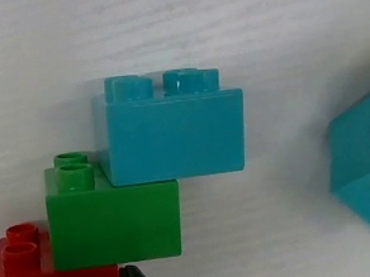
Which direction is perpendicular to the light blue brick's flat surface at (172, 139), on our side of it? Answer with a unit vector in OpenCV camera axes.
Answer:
x=0.24, y=0.15, z=-0.96
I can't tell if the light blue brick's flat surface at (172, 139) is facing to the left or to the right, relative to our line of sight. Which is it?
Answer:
Right
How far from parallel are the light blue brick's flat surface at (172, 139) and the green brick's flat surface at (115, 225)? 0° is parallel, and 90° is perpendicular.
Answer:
1°
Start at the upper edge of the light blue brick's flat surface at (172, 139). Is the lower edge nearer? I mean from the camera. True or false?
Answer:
False
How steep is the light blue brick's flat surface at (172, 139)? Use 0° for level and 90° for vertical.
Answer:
2°
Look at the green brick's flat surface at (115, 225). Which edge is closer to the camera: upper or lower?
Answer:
Upper
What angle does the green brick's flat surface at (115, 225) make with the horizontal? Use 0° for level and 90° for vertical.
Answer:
4°
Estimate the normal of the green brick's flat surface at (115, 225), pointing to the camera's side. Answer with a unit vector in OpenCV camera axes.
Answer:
x=0.22, y=0.14, z=-0.97
